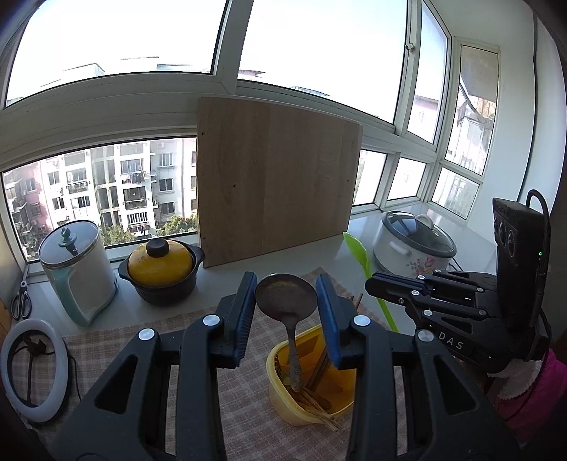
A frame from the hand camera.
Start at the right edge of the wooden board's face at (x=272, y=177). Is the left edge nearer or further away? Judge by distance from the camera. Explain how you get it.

Normal (right, down, forward): [0.56, 0.37, -0.74]
Result: Nearer

